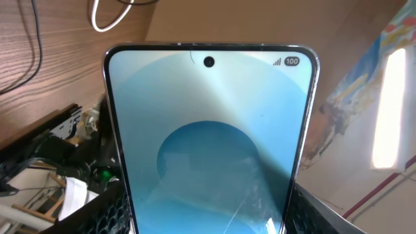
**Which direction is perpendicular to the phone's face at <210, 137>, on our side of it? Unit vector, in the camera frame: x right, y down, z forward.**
x=-0.02, y=0.37, z=-0.93

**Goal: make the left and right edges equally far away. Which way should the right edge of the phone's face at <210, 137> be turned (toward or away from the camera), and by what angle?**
Turn it 1 deg away from the camera

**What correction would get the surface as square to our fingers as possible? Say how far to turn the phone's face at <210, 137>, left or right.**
Turn it 1 deg right

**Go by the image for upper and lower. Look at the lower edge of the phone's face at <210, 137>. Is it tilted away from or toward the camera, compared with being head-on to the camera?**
Away from the camera

